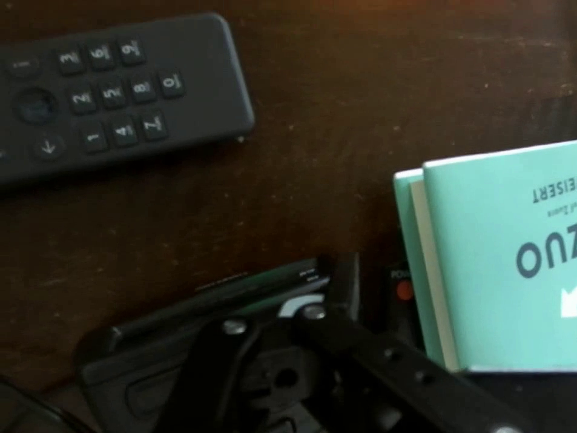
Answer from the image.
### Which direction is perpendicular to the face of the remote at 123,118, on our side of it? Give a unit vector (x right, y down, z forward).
[0.08, 0.00, -1.00]

